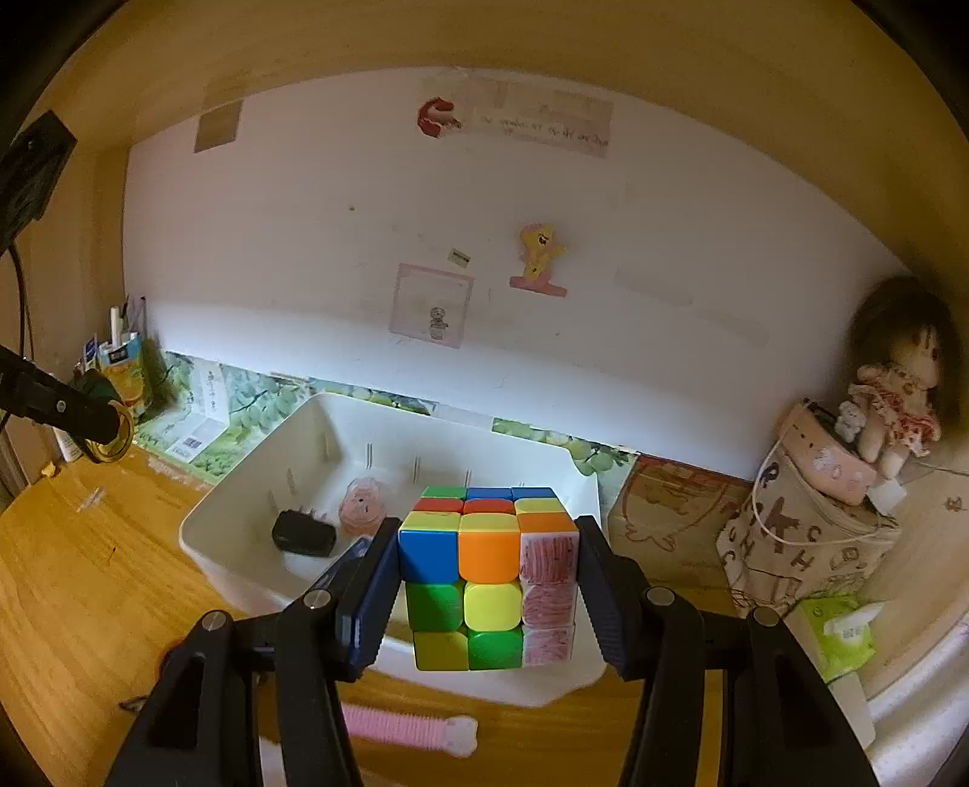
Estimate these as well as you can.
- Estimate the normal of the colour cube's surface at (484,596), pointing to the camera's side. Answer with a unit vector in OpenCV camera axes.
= [0.01, -0.12, -0.99]
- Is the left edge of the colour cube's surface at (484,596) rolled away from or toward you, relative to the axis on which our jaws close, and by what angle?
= toward me by 1 degree
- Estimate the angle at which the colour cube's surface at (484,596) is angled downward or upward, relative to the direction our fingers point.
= upward by 16 degrees
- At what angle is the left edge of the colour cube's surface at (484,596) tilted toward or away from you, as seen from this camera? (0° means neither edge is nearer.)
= toward me by 1 degree
